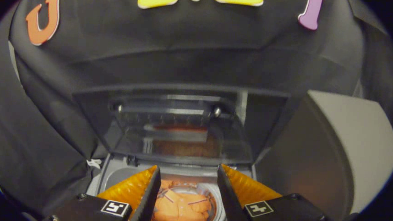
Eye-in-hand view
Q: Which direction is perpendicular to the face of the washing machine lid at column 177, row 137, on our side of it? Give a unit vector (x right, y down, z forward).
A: x=-0.03, y=0.63, z=-0.77
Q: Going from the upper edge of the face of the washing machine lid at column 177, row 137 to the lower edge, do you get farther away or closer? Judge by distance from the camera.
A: Farther away.
